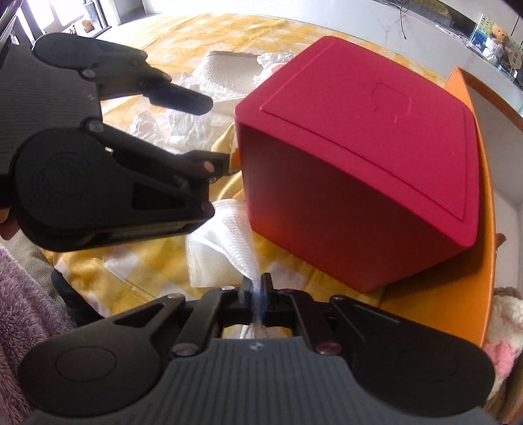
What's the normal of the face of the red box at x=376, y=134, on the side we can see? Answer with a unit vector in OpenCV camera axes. [-0.01, -0.39, -0.92]
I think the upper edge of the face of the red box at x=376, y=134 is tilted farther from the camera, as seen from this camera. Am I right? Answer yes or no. yes
